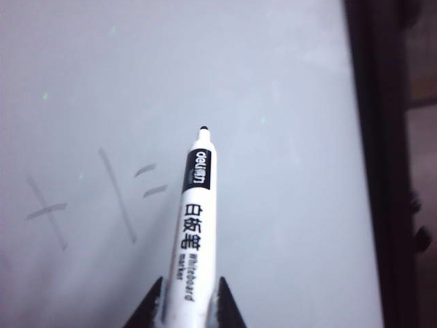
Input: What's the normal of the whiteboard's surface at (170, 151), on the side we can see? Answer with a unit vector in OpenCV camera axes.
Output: x=-0.10, y=0.42, z=-0.90
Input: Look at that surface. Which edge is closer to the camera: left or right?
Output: Right
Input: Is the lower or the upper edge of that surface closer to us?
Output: Upper
